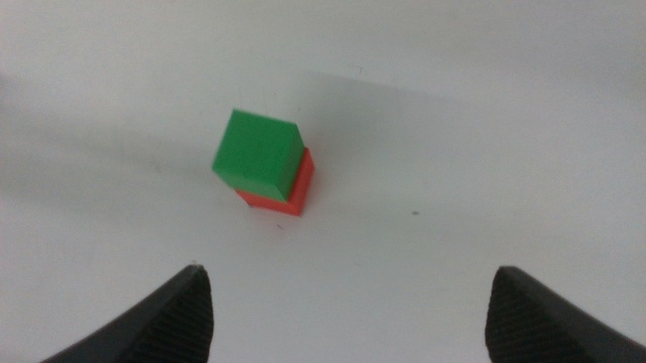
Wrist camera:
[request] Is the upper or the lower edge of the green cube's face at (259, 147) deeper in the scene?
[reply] Upper
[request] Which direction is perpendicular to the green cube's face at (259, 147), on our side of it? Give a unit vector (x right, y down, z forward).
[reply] x=-0.06, y=-0.25, z=-0.97
